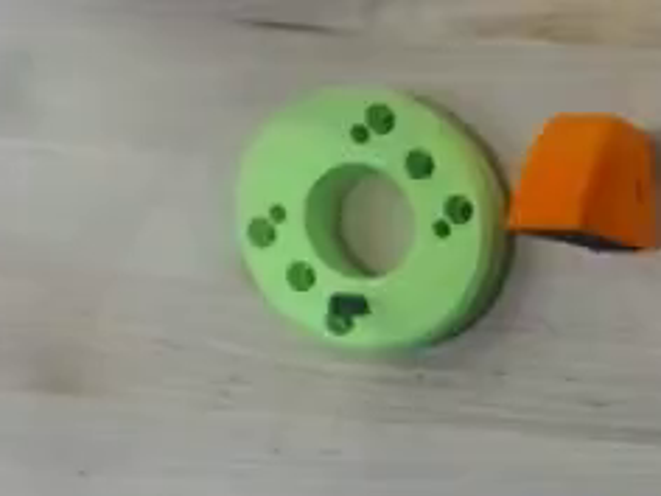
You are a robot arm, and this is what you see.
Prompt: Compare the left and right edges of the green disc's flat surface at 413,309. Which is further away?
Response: The left edge.

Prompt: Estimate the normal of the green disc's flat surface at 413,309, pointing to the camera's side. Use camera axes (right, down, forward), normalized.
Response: (-0.48, -0.03, -0.88)

